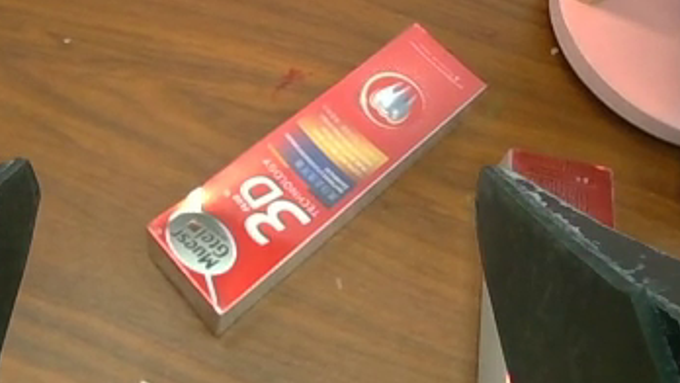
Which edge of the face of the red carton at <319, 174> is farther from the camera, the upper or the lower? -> the upper edge
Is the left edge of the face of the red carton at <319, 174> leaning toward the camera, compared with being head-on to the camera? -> yes
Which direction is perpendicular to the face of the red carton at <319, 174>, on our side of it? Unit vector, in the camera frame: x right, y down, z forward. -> [0.19, -0.38, -0.91]
